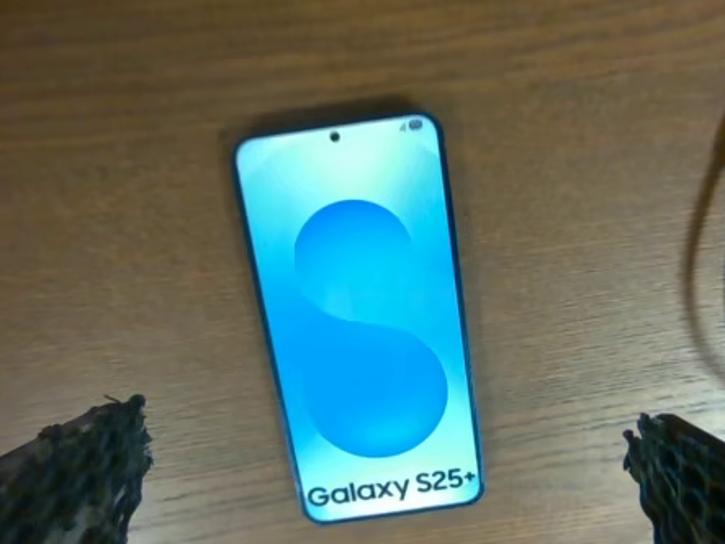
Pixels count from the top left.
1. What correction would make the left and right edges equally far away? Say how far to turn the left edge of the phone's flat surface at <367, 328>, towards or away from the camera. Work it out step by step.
Normal (right, down, forward): x=-0.04, y=0.23, z=-0.97
Result: Turn it 2° towards the camera.
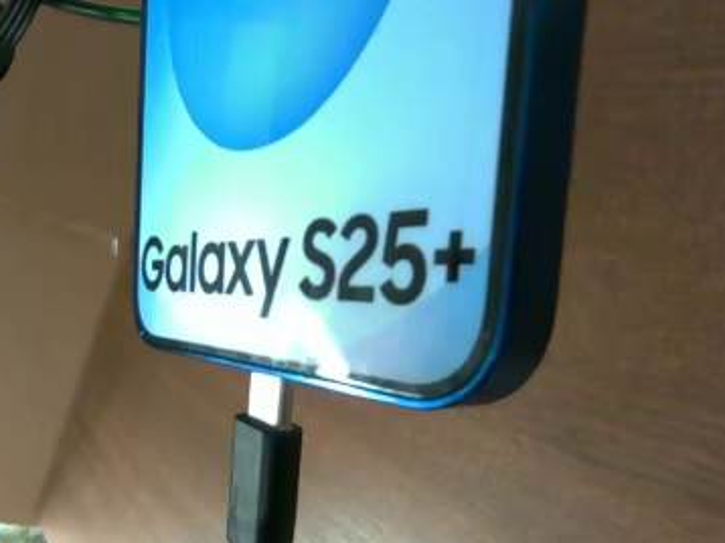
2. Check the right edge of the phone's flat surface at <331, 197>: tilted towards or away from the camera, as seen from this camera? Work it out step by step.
Normal (right, down, forward): x=-0.66, y=-0.08, z=-0.75
Result: Towards the camera.
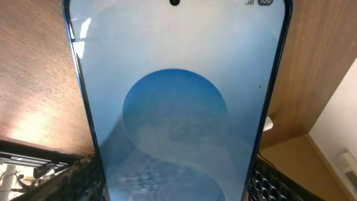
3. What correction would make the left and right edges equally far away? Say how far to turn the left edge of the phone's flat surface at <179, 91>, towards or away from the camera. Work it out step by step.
Normal (right, down, forward): x=-0.04, y=0.39, z=-0.92
Result: Turn it 2° towards the camera.
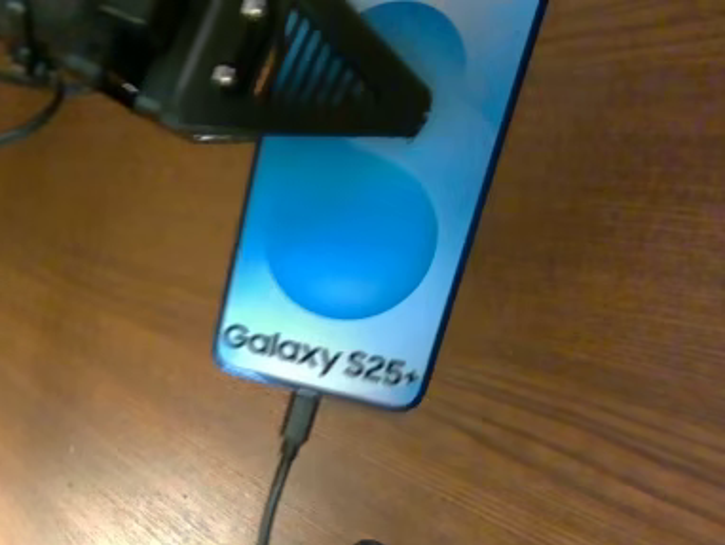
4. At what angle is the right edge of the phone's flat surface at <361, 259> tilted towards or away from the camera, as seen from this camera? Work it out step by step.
Normal (right, down, forward): x=0.02, y=0.01, z=-1.00
Result: 1° away from the camera.
